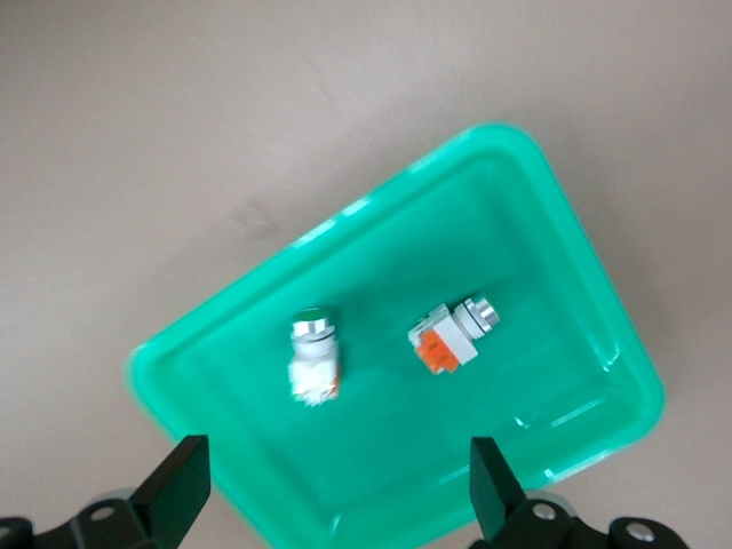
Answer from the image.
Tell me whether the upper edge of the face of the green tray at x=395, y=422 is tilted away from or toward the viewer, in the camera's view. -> Toward the viewer.
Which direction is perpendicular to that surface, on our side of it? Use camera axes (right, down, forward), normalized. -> x=-0.03, y=0.30, z=-0.95
